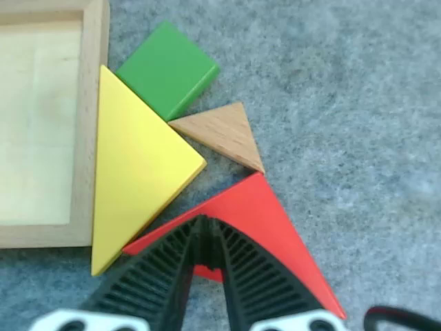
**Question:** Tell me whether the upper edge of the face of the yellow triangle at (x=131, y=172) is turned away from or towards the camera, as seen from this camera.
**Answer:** away from the camera

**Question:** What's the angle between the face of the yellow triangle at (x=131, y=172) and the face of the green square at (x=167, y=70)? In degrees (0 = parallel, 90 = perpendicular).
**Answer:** 3°

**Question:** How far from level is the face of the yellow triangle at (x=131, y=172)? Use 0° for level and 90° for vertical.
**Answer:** 1°

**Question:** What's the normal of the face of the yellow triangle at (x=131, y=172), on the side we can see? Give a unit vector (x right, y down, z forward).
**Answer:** x=-0.06, y=-0.17, z=-0.98

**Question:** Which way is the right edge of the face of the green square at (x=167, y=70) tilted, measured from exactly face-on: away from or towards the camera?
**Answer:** towards the camera

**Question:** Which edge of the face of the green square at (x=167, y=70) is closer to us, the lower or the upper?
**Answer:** the lower edge

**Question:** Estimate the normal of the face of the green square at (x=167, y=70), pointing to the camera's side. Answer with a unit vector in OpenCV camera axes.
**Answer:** x=-0.09, y=-0.13, z=-0.99

